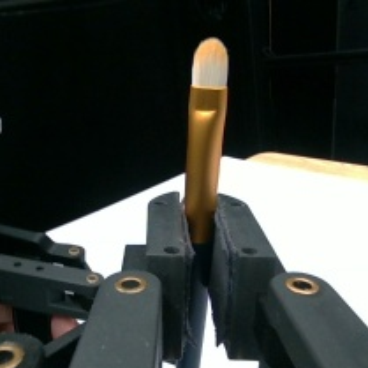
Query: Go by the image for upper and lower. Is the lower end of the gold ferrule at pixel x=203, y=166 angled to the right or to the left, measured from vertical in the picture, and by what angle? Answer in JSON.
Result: {"direction": "left", "degrees": 5}
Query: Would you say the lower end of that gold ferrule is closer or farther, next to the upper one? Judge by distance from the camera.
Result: Farther.
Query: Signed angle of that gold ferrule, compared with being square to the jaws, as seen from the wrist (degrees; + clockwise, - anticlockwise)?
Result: 2
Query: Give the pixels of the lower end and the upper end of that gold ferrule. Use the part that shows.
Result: x=197, y=242 and x=210, y=86
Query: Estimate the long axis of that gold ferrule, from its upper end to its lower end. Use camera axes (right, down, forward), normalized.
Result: [-0.07, 0.95, 0.29]
